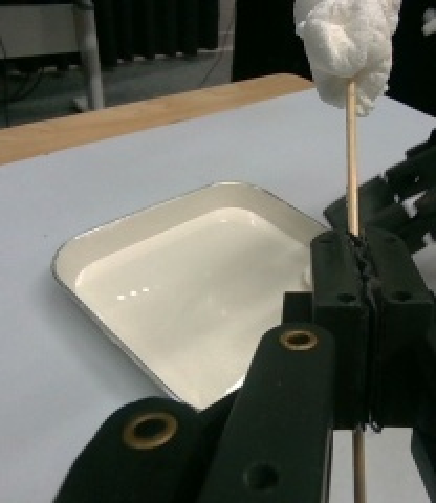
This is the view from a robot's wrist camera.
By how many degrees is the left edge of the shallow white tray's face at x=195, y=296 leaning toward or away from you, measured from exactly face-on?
0°.
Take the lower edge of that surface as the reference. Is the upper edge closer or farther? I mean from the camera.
Farther.
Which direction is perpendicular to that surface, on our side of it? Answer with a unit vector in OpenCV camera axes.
[0.04, -0.77, -0.64]
